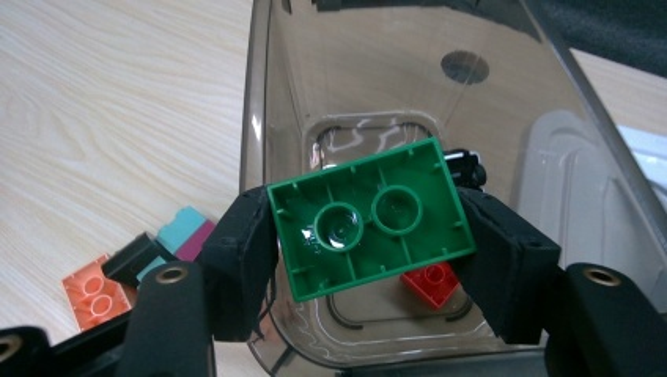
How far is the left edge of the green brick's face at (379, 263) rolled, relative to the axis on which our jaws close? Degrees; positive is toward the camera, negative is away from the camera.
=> -5
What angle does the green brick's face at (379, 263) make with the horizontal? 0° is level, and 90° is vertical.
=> 20°
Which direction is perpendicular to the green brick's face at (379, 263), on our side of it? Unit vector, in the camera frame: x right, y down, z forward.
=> (-0.08, -0.15, -0.99)
